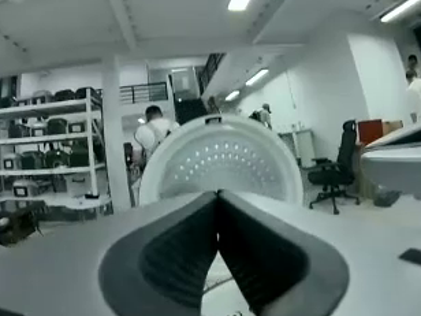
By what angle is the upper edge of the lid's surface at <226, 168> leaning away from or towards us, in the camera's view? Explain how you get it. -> Normal (right, down, forward): (0.12, 0.03, -0.99)
Result: towards us by 5 degrees
